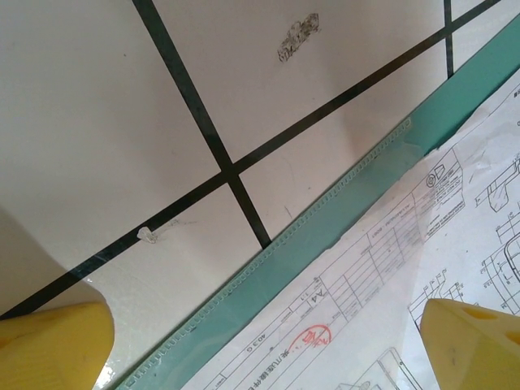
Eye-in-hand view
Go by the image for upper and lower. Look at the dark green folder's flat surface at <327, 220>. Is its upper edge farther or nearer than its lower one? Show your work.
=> Normal (right, down, forward): [0.49, 0.32, -0.81]
Result: Nearer
